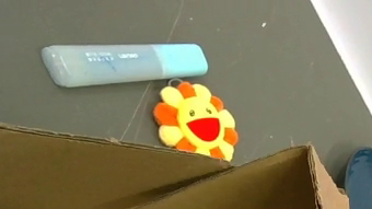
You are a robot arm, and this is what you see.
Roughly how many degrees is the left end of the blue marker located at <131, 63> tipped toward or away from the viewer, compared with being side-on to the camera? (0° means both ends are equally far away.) 36 degrees toward the viewer.
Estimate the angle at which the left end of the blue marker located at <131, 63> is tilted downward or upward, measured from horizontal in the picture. 3 degrees downward.
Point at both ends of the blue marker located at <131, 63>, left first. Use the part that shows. <45, 68> and <206, 59>
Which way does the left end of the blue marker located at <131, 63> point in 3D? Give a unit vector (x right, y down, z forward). (-0.75, 0.16, -0.65)
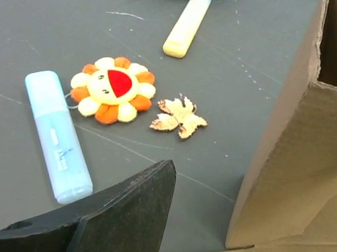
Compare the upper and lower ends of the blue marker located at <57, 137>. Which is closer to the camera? The lower end.
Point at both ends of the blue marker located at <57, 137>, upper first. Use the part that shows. <39, 72> and <74, 201>
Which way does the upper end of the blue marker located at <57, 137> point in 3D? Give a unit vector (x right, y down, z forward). (-0.35, -0.78, 0.53)
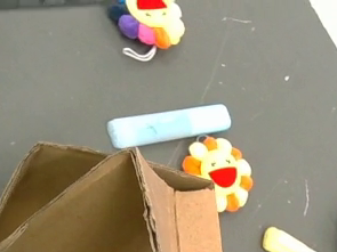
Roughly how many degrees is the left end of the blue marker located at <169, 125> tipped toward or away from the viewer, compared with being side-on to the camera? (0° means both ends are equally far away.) 35 degrees toward the viewer.
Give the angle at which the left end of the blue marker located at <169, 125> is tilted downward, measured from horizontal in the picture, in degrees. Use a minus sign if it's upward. 8
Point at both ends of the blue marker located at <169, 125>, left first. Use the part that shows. <108, 134> and <230, 117>
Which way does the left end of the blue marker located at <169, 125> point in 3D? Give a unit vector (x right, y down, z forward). (-0.82, 0.11, -0.56)
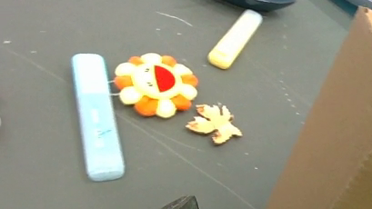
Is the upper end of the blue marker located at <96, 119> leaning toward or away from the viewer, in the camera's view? Away from the viewer.
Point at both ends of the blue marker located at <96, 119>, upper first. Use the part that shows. <85, 53> and <108, 180>
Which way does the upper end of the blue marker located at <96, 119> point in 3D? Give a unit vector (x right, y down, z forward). (-0.22, -0.74, 0.63)
